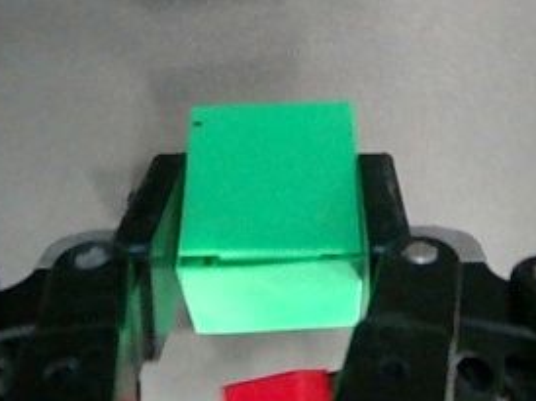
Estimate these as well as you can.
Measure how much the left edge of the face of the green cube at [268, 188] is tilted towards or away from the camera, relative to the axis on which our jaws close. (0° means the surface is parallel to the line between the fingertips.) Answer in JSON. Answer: {"direction": "none", "degrees": 0}
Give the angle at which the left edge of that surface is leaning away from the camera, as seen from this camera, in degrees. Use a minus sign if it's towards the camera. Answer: 5
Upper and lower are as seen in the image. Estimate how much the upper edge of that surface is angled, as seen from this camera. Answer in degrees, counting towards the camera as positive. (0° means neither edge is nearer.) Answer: -34
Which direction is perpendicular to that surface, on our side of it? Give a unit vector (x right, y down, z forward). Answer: x=-0.07, y=-0.54, z=-0.84
